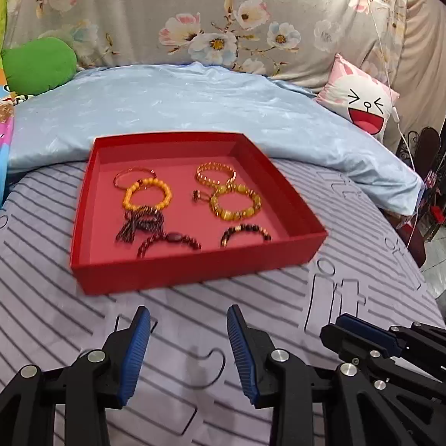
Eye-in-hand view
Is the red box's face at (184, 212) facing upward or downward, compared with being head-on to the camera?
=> Up
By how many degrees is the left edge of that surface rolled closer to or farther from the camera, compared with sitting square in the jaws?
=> 3° closer
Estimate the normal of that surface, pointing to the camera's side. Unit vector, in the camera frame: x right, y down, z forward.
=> x=0.18, y=-0.72, z=-0.67
